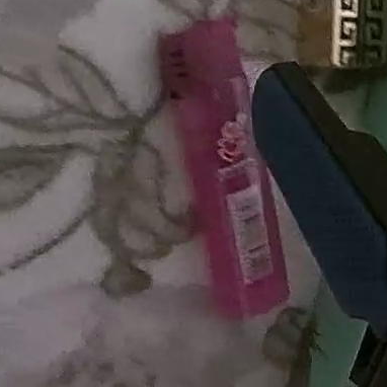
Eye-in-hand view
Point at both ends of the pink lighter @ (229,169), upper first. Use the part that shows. (195,22) and (256,315)
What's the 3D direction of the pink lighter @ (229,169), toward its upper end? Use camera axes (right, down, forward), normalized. [-0.22, -0.91, -0.36]
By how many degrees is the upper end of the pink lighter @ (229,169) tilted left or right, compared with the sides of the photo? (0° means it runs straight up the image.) Left by 12 degrees
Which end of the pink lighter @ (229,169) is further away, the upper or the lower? Lower
